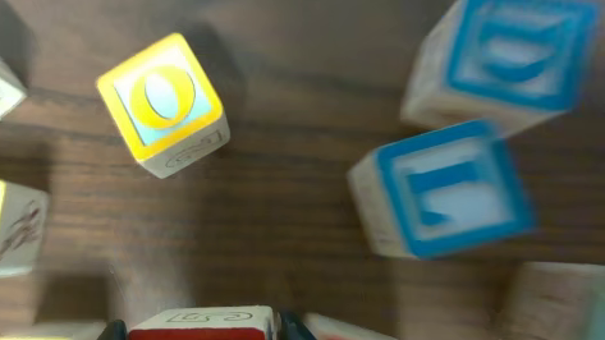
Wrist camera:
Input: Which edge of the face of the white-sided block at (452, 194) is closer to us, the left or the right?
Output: the left edge
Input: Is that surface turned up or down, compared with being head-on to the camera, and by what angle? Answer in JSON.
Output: {"direction": "up", "degrees": 8}
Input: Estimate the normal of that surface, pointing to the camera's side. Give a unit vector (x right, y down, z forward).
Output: x=0.08, y=-0.18, z=-0.98
